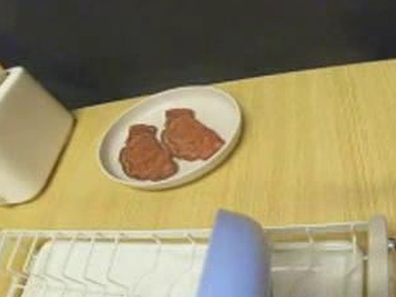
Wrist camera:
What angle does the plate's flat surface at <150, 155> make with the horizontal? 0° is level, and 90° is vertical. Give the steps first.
Normal (right, down, forward): (-0.39, -0.60, -0.70)
Up: (-0.38, -0.60, -0.71)
Result: 1°.
